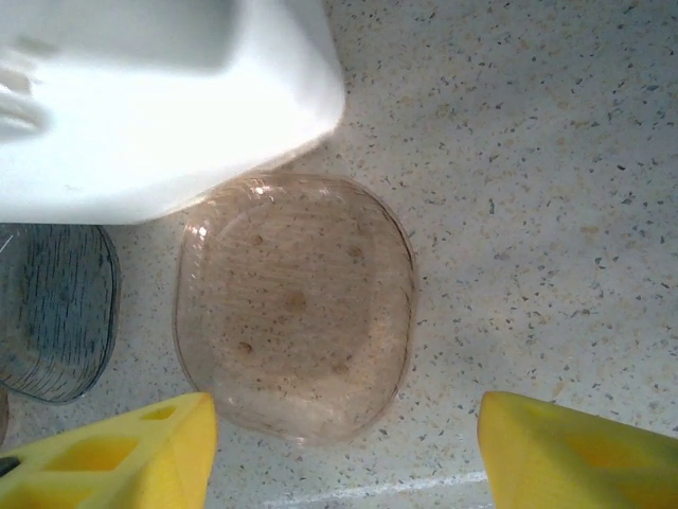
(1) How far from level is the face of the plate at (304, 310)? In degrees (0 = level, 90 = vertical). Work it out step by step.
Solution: Normal (right, down, forward): x=-0.33, y=0.00, z=-0.94
Up: x=-0.34, y=-0.01, z=-0.94
Result: 1°
